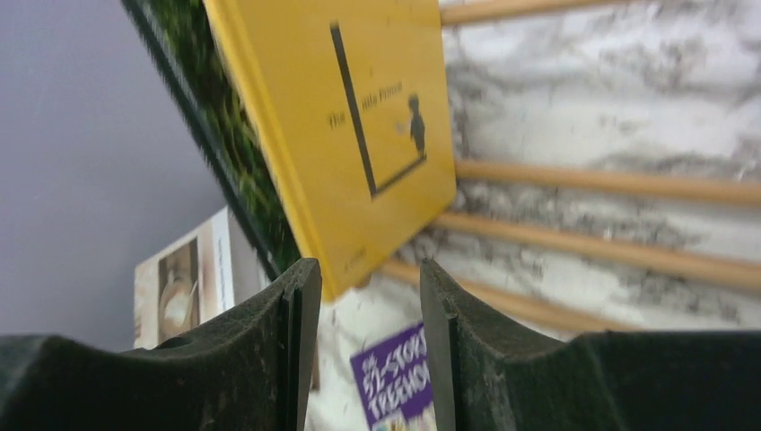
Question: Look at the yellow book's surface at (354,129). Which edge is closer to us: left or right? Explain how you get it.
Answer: Normal (right, down, forward): x=0.69, y=0.25, z=-0.68
Result: left

